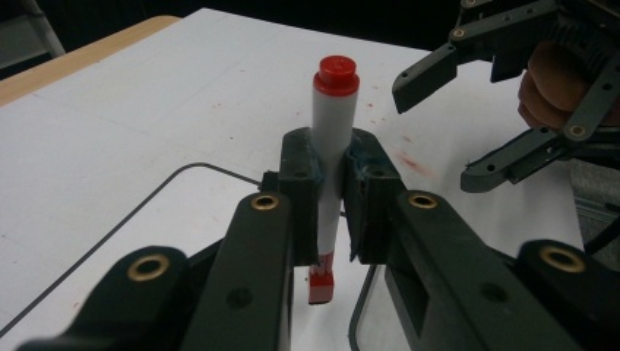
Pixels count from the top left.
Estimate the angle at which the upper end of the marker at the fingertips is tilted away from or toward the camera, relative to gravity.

12° away from the camera.

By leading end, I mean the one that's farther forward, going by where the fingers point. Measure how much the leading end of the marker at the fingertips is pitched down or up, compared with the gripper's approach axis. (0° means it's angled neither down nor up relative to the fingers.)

75° down.

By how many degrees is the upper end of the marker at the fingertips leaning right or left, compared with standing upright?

1° left.

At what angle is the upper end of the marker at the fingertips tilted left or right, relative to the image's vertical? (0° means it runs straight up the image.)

4° right.

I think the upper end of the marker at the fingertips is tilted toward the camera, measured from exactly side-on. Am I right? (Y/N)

Y

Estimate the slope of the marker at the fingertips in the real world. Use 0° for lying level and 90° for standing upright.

77°.

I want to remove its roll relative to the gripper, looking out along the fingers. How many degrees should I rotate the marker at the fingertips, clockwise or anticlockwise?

Turn it 1° anticlockwise.

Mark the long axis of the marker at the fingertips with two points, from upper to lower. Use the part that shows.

[337, 56] and [322, 304]

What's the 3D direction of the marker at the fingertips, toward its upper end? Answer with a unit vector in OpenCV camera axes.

(0.02, -0.84, -0.54)

